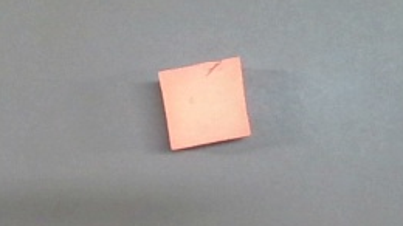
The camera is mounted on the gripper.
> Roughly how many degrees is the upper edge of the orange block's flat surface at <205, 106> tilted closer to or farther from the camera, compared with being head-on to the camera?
Farther by 1 degree.
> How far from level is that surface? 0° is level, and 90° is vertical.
4 degrees.
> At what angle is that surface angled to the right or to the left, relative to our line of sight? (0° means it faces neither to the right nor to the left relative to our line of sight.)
Left by 4 degrees.
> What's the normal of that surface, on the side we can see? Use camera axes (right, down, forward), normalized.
x=-0.08, y=0.00, z=-1.00
